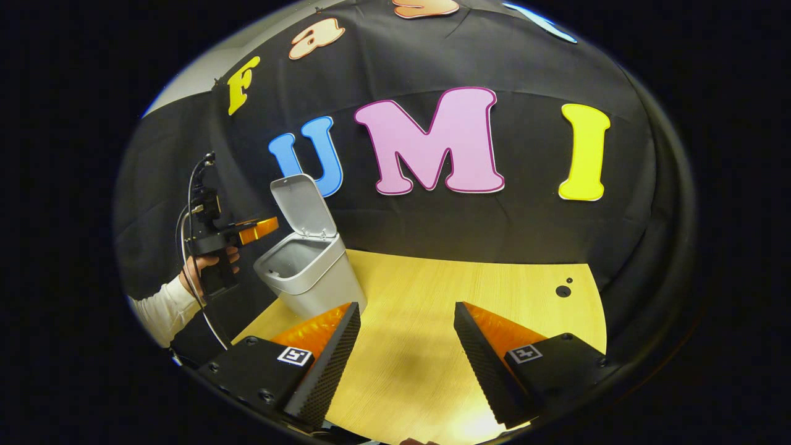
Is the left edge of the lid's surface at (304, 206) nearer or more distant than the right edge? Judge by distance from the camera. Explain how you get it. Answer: Normal (right, down, forward): (-0.39, 0.55, -0.74)
Result: More distant
